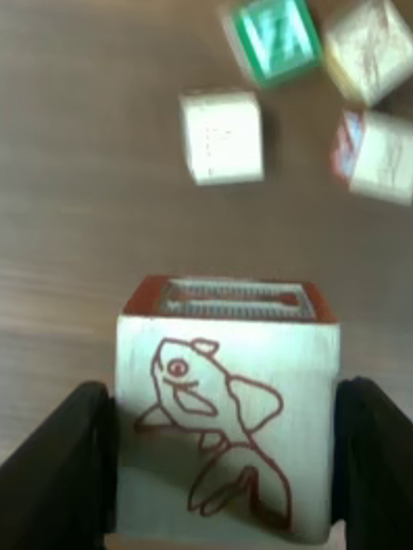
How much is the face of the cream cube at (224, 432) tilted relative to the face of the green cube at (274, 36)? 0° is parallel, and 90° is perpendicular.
13°
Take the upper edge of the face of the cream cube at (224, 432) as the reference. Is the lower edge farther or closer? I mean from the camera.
farther
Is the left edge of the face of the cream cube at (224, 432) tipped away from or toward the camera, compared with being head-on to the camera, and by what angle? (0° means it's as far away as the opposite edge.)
away by 2°
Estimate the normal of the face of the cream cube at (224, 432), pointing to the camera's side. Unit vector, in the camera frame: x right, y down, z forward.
[-0.06, 0.20, -0.98]
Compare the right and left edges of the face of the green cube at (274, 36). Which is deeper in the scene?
right
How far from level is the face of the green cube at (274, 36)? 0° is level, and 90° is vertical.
2°
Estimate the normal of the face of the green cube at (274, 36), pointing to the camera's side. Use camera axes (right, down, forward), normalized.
[0.09, 0.36, -0.93]
